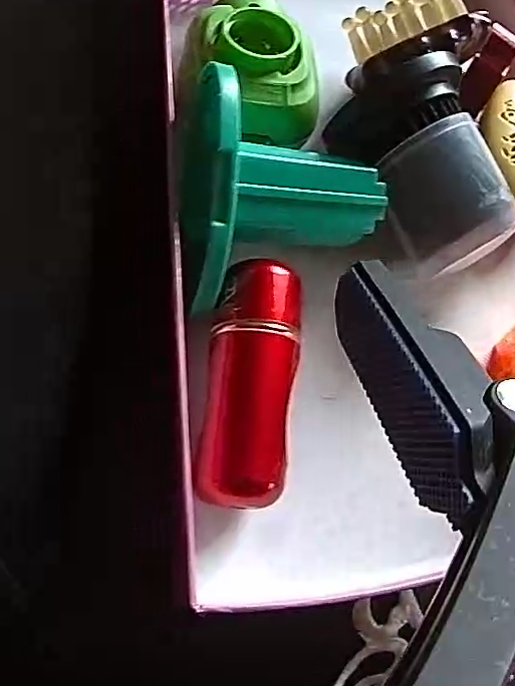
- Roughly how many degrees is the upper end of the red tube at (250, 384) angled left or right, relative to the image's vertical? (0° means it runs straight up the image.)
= 9° right
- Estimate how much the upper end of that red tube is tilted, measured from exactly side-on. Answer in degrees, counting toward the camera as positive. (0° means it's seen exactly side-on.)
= -15
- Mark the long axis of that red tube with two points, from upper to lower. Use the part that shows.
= (266, 259) and (229, 507)
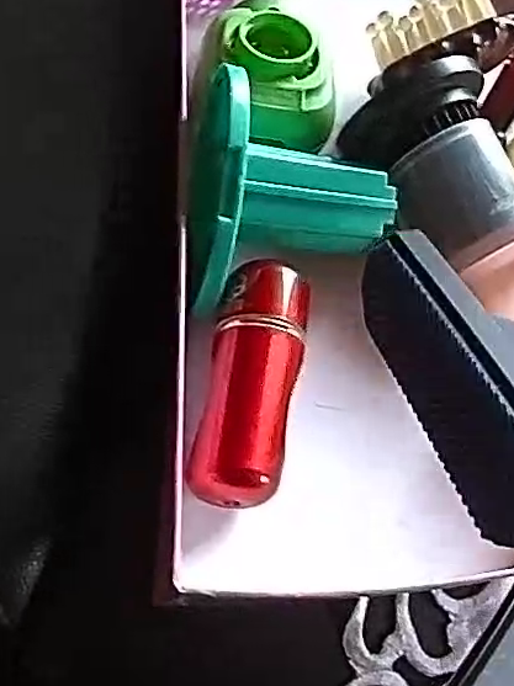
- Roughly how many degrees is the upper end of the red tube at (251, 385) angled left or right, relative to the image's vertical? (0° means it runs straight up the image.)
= 10° right
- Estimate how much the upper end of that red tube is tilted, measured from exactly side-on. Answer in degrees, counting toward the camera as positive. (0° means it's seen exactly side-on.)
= -23
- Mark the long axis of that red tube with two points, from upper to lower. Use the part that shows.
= (270, 261) and (226, 507)
